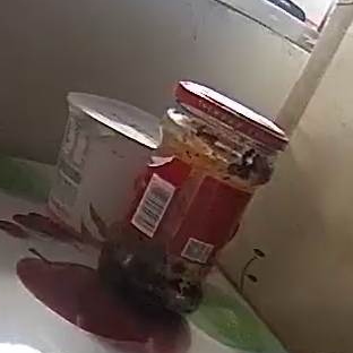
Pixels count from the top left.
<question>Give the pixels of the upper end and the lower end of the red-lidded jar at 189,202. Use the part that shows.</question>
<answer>238,102 and 137,303</answer>
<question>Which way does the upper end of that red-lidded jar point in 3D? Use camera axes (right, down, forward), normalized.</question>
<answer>(0.44, -0.88, -0.20)</answer>
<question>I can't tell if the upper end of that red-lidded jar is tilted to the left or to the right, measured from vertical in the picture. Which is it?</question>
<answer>right</answer>
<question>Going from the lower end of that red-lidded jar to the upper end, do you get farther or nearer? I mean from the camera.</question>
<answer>nearer</answer>
